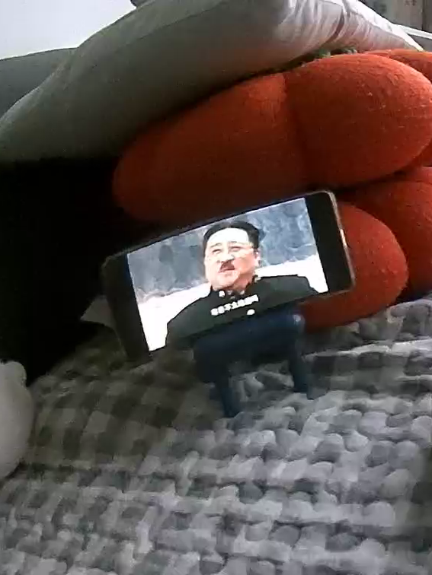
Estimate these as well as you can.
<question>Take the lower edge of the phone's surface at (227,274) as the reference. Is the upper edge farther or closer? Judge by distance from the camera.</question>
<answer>Farther.</answer>
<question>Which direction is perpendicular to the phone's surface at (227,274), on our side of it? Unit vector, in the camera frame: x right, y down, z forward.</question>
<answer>(-0.05, -0.20, -0.98)</answer>
